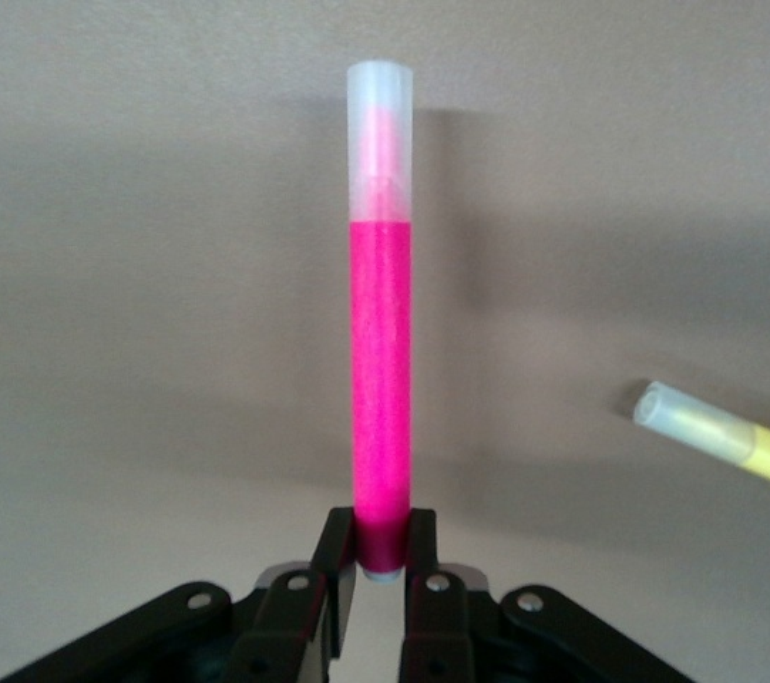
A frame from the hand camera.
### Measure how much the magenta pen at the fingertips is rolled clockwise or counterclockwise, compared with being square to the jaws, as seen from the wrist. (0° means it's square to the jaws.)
2 degrees clockwise

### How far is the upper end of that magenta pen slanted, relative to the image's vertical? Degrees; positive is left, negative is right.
0

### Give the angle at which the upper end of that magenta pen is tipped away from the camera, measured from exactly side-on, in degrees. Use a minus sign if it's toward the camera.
-11

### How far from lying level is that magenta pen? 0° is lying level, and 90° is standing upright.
9 degrees

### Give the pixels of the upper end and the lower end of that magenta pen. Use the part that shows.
(384, 62) and (381, 577)

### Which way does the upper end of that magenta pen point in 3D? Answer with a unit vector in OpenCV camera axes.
x=0.01, y=-0.98, z=-0.19

